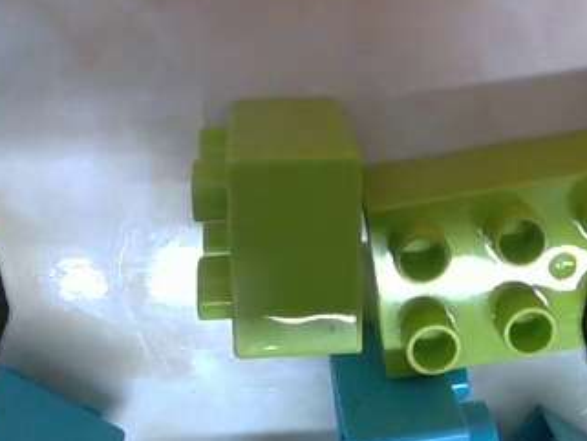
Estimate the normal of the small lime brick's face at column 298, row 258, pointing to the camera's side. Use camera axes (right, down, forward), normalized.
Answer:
[0.05, 0.40, -0.91]
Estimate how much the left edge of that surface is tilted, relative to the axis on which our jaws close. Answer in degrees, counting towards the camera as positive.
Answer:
3
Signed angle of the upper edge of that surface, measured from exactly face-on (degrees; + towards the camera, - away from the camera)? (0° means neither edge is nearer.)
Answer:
27
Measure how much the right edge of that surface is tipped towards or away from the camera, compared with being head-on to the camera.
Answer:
Away from the camera by 4 degrees.
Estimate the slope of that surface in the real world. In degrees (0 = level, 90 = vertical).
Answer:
1 degree.
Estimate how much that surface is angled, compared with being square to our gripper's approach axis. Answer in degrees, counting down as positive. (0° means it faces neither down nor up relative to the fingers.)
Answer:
-18
